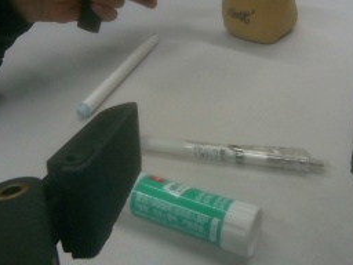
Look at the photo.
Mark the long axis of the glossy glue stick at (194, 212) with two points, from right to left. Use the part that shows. (258, 234) and (132, 190)
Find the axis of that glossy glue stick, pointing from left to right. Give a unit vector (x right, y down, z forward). [0.84, 0.21, -0.50]
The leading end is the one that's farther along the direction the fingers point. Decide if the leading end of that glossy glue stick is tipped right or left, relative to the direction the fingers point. left
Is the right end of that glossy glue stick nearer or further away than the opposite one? nearer
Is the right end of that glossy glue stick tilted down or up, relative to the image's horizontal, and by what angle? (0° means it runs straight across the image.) down by 19°
